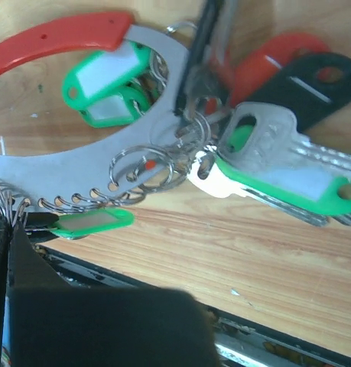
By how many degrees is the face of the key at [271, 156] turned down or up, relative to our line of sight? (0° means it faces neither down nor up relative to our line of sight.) 10 degrees down
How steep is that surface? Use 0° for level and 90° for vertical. 31 degrees
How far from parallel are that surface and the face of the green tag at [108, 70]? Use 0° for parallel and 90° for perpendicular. 13 degrees
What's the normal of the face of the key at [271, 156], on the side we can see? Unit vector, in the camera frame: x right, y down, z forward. (-0.07, 0.24, -0.97)
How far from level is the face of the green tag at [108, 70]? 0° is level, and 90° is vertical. 25 degrees
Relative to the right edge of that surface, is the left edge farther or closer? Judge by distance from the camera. farther
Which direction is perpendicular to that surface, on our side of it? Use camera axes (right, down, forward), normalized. (-0.29, 0.19, -0.94)
